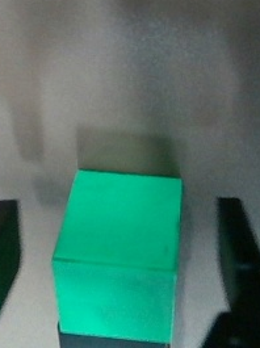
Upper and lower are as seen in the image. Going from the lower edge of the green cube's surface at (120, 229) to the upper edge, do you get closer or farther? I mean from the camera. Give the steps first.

Normal (right, down, forward): x=0.00, y=-0.69, z=-0.72
Result: farther

